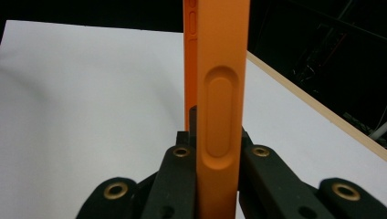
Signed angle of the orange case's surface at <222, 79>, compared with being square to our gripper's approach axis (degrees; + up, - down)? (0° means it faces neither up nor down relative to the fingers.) 1
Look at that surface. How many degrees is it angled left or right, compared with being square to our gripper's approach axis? Left by 4°
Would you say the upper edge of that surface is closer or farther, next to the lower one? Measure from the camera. Closer
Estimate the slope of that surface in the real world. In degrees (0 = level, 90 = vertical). 71°
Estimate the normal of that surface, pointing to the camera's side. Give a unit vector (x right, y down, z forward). [-0.07, 0.30, -0.95]
